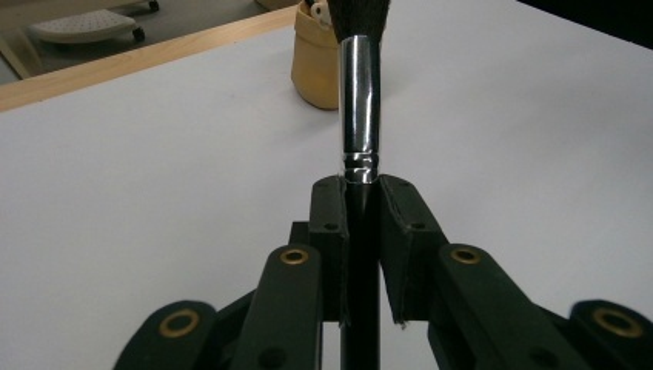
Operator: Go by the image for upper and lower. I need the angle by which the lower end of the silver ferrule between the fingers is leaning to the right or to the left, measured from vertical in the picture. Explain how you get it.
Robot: Ends: lower (360, 182); upper (359, 35)
Result: 0°.
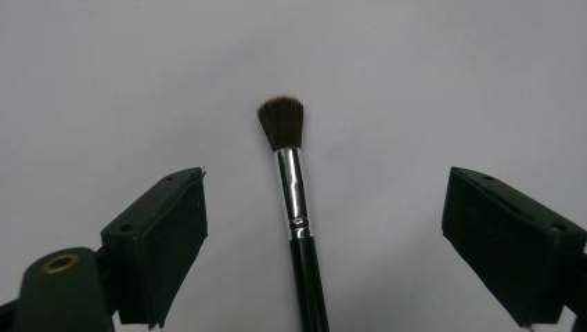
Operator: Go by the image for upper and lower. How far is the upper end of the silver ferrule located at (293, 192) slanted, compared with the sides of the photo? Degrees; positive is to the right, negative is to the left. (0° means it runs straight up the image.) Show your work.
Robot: Ends: upper (285, 148); lower (300, 238)
Result: -10
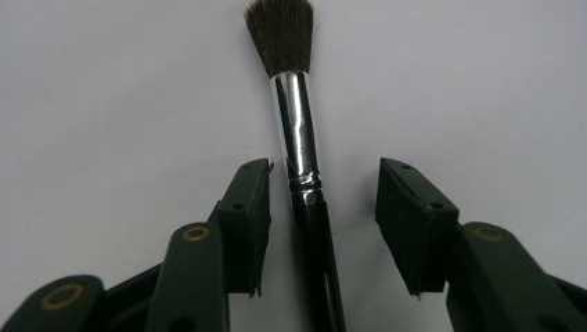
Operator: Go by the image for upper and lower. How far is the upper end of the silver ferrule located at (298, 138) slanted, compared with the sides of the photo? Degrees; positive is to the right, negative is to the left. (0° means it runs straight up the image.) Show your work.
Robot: Ends: upper (286, 72); lower (308, 203)
Result: -10
